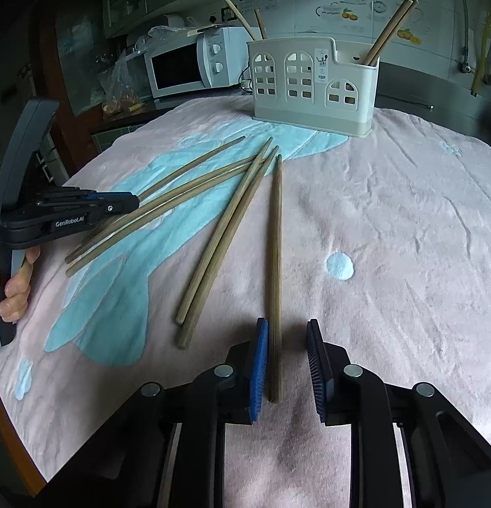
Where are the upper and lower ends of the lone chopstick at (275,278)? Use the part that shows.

(278,154) and (274,402)

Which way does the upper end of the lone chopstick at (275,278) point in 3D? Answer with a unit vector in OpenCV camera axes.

x=0.09, y=-0.76, z=0.64

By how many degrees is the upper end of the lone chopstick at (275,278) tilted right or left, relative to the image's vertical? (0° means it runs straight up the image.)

1 degree right

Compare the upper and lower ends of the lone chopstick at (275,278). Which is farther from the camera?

upper

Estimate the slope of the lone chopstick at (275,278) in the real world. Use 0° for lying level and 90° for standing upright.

0 degrees

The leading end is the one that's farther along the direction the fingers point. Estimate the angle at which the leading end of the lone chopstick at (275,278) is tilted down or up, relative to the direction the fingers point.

38 degrees up

